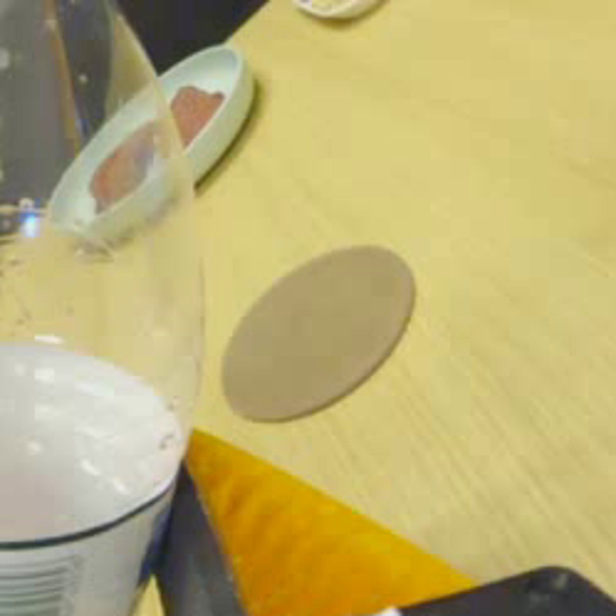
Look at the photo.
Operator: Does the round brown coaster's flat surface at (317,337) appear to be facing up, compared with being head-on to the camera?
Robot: Yes.
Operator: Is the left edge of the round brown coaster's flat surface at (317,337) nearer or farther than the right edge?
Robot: Farther.
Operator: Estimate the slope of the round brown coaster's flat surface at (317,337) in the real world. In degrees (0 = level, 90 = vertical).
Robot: 1°.
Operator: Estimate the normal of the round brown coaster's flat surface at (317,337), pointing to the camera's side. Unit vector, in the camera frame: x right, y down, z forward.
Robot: (-0.54, -0.58, -0.61)
